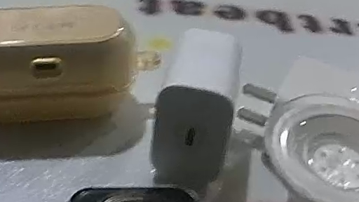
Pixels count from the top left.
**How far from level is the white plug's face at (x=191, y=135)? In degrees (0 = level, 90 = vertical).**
86°

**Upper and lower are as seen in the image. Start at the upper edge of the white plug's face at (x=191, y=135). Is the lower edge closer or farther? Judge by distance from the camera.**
farther

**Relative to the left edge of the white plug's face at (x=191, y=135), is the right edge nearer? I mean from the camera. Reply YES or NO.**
YES

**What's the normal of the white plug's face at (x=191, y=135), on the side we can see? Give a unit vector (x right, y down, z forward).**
x=-0.19, y=0.50, z=-0.85

